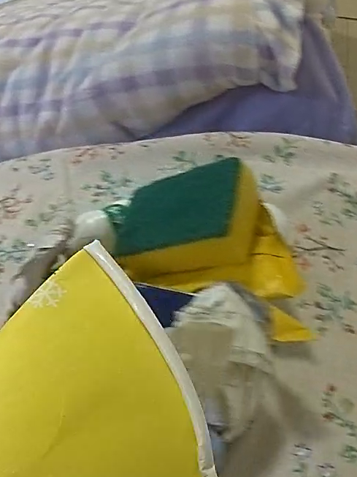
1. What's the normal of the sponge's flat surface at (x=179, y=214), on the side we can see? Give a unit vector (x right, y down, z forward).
x=-0.58, y=-0.54, z=-0.61
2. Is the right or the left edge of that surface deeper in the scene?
the left edge
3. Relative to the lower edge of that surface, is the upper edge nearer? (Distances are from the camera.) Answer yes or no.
no
